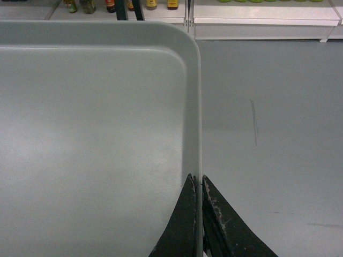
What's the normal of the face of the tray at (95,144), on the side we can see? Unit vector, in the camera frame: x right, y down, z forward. (-0.02, -0.49, -0.87)
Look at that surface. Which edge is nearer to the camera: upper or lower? lower
